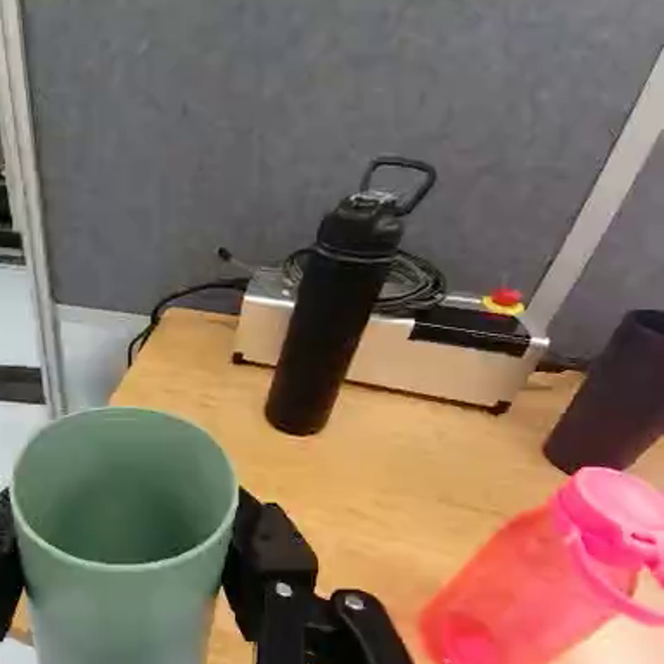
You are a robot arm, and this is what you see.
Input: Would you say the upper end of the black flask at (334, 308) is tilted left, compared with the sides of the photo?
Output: No
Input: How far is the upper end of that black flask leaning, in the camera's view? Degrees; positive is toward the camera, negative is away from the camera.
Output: 19
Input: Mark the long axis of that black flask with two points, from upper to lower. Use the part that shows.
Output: (390, 156) and (287, 432)
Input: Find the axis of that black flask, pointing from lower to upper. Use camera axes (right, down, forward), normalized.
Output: (0.29, -0.89, -0.35)
